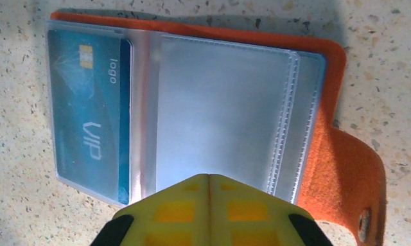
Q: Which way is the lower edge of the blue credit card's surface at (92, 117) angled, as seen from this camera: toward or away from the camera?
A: Away
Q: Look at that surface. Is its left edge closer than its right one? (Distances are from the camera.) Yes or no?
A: No
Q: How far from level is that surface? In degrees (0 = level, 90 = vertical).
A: 2 degrees
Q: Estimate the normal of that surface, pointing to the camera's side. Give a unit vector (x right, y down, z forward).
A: (-0.41, 0.30, -0.86)
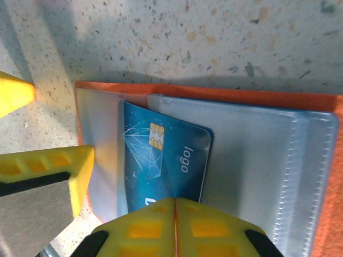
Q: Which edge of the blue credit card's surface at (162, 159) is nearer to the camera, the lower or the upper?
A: Upper
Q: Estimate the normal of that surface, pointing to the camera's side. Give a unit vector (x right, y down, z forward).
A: (-0.58, 0.20, -0.79)
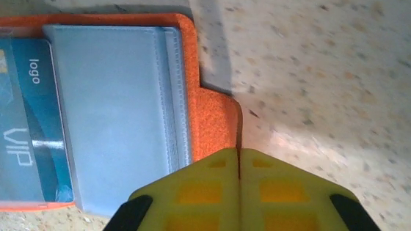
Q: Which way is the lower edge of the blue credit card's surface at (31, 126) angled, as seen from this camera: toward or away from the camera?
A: Away
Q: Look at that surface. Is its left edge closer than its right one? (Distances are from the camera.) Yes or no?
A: No
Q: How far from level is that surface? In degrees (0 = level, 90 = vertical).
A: 17 degrees
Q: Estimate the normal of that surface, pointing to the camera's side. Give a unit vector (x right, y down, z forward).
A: (-0.14, 0.41, -0.90)
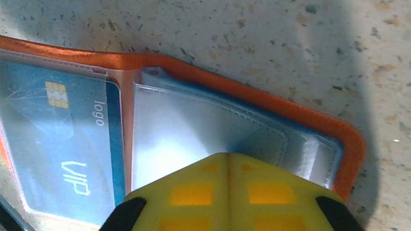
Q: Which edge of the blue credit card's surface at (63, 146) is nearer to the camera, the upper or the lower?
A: Upper
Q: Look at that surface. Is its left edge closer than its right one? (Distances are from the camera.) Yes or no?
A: No
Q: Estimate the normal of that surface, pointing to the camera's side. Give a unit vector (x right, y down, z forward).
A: (-0.24, 0.52, -0.82)
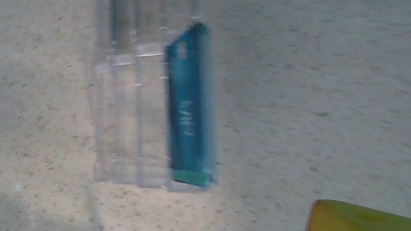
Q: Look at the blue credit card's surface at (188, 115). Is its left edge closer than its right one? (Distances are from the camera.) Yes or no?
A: No
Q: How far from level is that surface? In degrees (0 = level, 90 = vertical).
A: 46 degrees
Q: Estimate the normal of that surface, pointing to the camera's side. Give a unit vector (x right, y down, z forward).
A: (-0.77, -0.04, -0.64)
